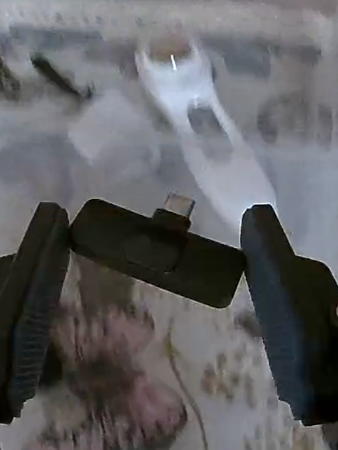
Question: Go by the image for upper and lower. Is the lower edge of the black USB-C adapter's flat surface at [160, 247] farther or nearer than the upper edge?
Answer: Nearer.

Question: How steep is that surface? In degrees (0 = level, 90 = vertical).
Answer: 24 deg.

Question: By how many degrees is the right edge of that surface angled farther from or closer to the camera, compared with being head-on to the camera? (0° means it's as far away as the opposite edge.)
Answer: 2 deg farther.

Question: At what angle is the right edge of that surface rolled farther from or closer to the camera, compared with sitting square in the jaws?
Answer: 1 deg farther.

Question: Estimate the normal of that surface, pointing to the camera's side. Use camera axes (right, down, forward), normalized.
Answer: x=0.04, y=-0.29, z=-0.96

